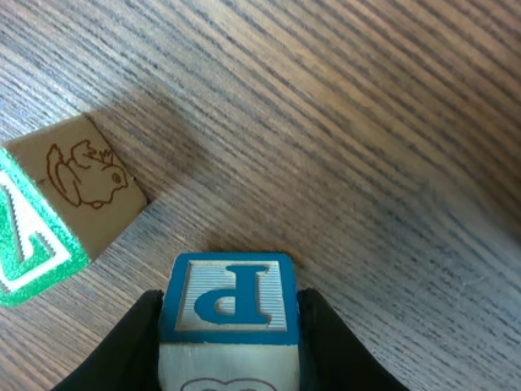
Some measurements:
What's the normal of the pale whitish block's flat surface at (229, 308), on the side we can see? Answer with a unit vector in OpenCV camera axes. (0.01, -0.89, -0.45)
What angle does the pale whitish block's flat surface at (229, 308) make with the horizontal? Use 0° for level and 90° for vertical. 87°
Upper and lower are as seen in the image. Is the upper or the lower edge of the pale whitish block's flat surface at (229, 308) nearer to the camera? lower
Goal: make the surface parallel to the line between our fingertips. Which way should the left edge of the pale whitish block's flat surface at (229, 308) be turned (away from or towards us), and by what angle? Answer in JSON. {"turn": "towards", "degrees": 1}
